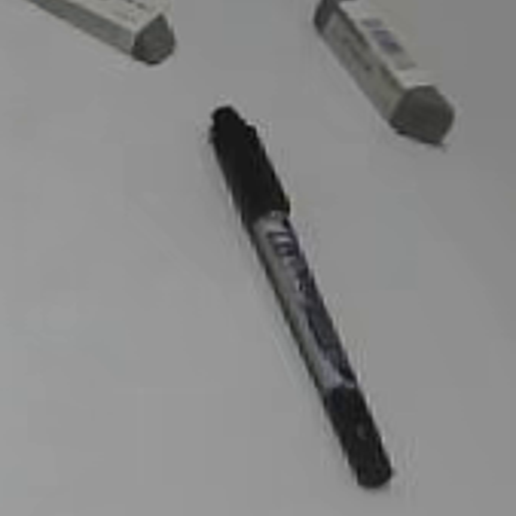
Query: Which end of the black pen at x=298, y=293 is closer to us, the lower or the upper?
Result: lower
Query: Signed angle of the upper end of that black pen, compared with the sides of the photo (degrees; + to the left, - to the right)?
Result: 22
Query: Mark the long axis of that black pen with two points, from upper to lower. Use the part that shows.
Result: x=222, y=108 and x=378, y=486
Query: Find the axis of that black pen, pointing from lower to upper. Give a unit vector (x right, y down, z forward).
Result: (-0.27, -0.76, 0.59)
